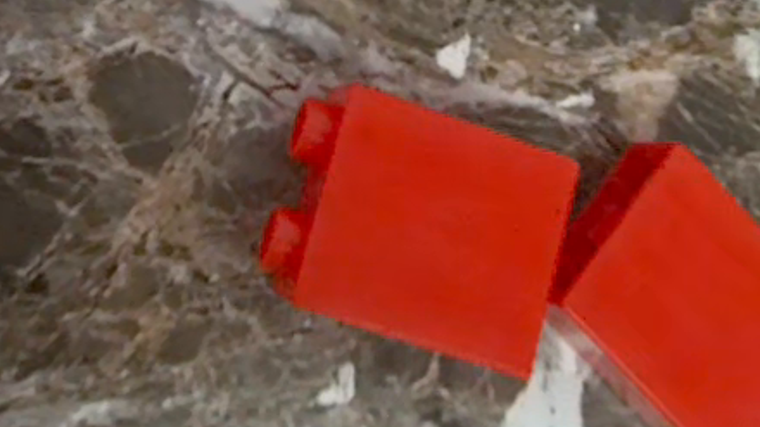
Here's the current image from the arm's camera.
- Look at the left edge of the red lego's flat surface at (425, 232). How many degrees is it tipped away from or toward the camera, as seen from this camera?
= Toward by 18°
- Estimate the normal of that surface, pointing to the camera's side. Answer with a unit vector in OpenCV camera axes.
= x=0.28, y=0.04, z=-0.96
